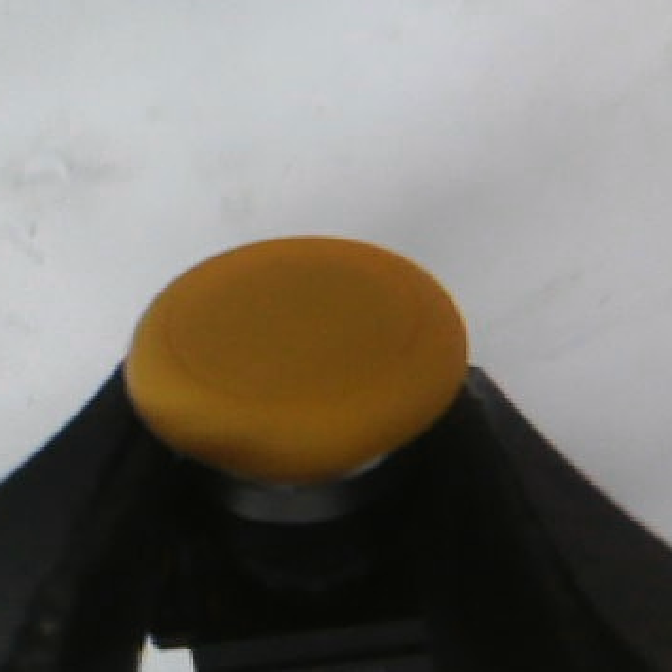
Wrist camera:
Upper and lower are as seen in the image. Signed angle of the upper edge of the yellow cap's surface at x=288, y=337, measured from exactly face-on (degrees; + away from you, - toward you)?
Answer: 48
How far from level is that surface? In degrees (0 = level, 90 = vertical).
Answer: 49 degrees.
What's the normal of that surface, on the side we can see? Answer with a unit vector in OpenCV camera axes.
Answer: x=0.02, y=-0.74, z=-0.67
